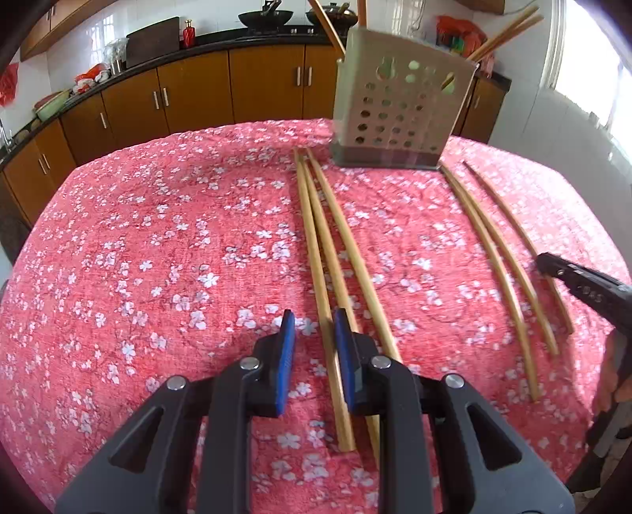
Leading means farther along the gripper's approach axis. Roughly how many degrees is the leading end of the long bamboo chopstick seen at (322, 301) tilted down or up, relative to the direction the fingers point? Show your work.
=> Ends: upper (296, 148); lower (347, 451)
Axis, lower to upper (right, down, forward): (-0.14, -0.79, 0.60)
Fingers: (-0.01, -0.26, 0.97)
Result: up by 38 degrees
